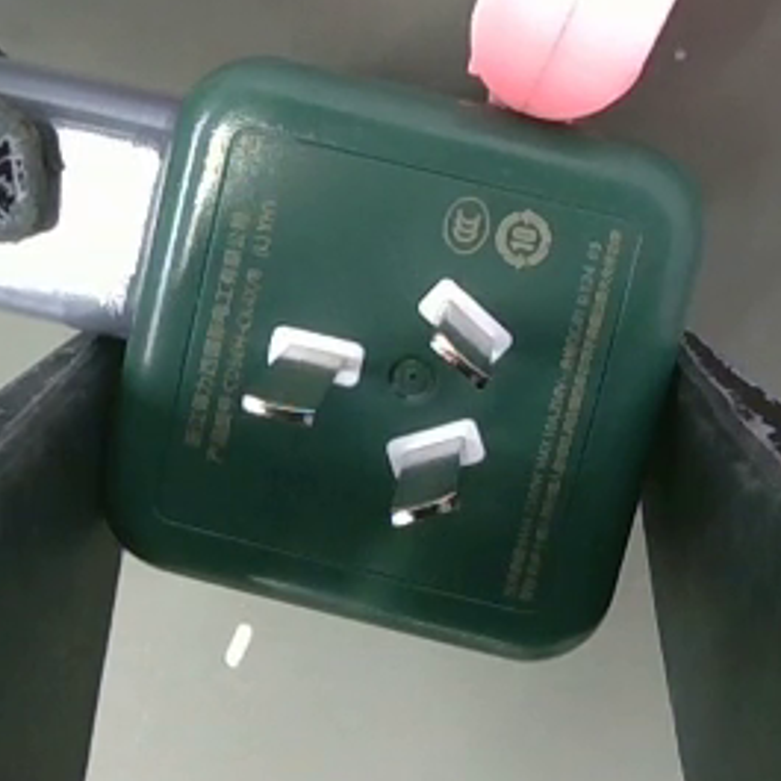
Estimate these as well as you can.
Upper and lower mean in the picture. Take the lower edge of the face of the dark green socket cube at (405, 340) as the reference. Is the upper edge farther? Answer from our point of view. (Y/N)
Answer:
N
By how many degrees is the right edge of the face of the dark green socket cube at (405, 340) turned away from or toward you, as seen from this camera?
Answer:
Toward by 3 degrees.
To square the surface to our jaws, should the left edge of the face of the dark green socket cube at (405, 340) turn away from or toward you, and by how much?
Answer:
Turn it toward me by 3 degrees.
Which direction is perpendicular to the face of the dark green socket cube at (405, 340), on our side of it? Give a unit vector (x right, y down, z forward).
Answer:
x=-0.06, y=0.25, z=-0.97
